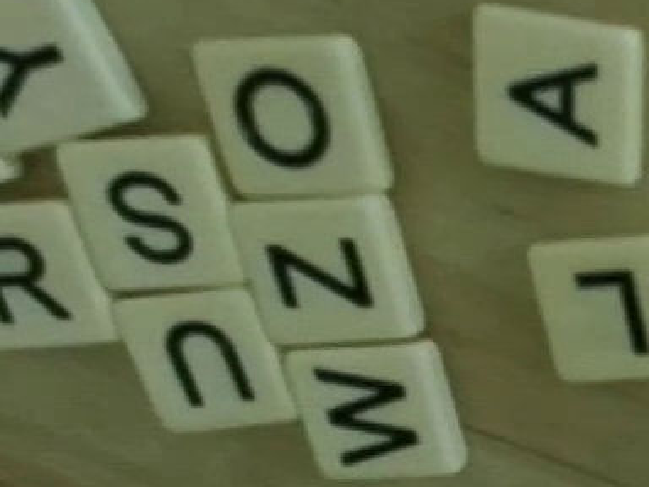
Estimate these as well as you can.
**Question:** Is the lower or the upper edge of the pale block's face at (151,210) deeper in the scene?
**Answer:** Lower

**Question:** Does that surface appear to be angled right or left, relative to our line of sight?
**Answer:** Left

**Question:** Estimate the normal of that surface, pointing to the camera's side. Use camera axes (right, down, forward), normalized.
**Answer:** [-0.49, 0.26, -0.83]

